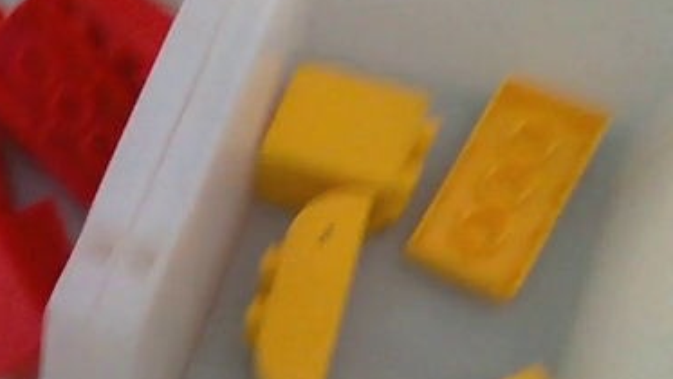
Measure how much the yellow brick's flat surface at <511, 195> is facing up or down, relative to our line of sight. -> 26° up
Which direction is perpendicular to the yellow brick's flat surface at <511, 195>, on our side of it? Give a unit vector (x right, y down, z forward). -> (0.08, -0.45, -0.89)
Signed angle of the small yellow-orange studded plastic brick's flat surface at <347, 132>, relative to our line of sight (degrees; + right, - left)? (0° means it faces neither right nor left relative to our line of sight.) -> 9
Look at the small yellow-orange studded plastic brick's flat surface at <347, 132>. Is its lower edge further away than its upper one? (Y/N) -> N
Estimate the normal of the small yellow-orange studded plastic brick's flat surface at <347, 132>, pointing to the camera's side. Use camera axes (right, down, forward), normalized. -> (0.13, -0.41, -0.90)
